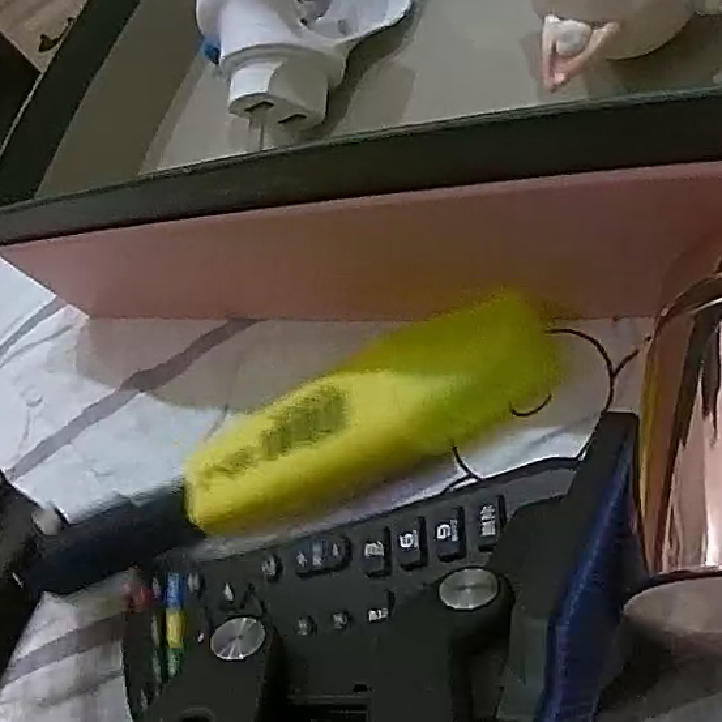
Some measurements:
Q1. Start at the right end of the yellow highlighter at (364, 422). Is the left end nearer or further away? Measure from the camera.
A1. Further away

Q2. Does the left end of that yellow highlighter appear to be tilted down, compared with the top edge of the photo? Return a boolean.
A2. True

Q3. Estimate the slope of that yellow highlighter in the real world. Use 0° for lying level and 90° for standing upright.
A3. 2°

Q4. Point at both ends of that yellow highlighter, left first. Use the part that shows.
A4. (185, 513) and (547, 331)

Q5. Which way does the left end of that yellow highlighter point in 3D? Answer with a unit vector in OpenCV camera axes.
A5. x=-0.80, y=0.41, z=0.44

